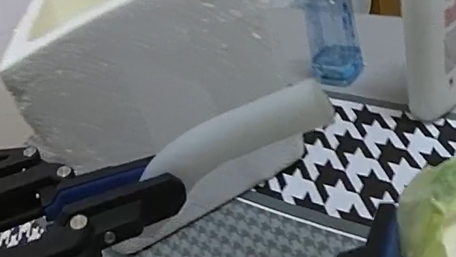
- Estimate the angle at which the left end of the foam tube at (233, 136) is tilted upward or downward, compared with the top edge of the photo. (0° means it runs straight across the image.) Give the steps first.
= Ends: left (142, 179); right (328, 95)
Result: 24 degrees down
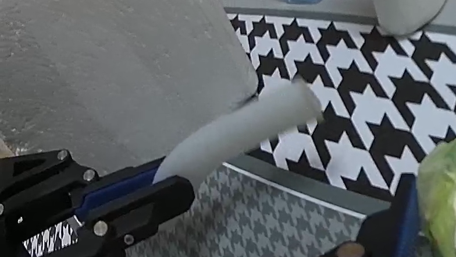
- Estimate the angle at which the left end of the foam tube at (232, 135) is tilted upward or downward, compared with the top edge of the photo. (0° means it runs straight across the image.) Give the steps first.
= Ends: left (153, 183); right (314, 90)
Result: 30 degrees down
